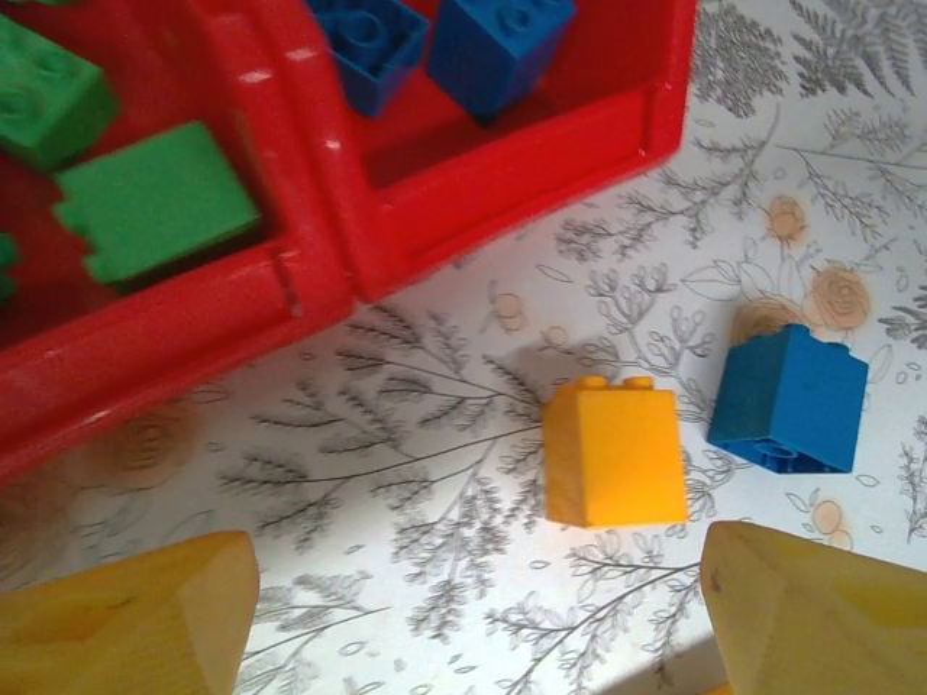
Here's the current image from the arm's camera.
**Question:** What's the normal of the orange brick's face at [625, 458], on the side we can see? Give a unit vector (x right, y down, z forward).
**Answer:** x=0.18, y=-0.24, z=-0.95

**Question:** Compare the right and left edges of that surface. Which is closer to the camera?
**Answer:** The left edge.

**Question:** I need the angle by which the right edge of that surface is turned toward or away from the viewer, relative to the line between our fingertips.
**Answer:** 12 degrees away from the viewer.

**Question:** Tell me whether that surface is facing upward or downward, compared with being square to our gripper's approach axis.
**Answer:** Upward.

